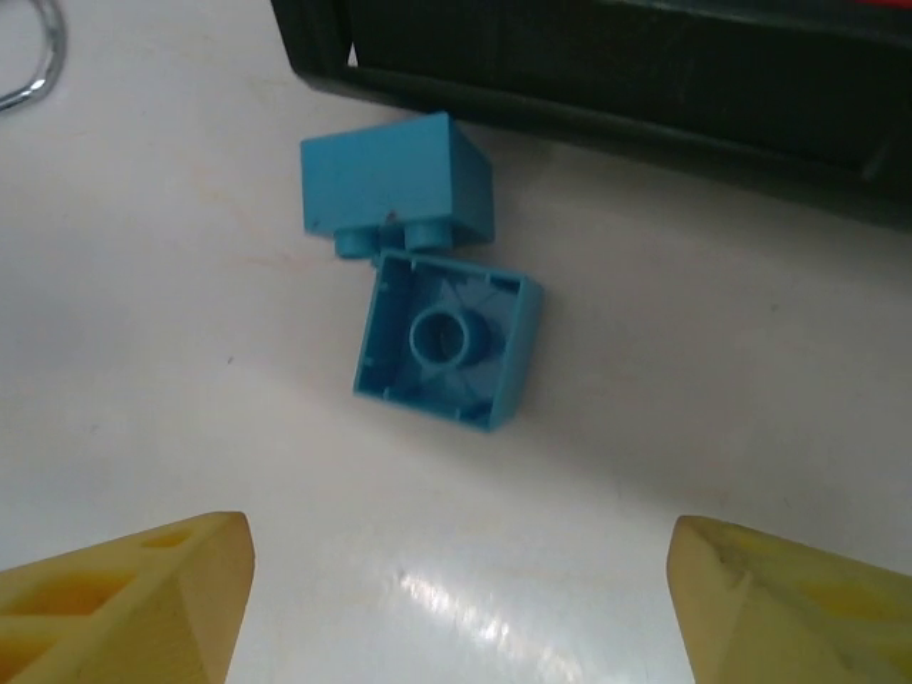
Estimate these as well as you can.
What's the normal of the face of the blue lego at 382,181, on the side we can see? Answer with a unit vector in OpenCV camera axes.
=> [-0.32, 0.02, -0.95]
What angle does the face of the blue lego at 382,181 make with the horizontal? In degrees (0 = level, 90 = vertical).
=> 1°.
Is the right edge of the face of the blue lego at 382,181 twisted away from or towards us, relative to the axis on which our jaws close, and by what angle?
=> 18° towards.
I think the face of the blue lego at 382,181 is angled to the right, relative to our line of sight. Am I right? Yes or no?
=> No.
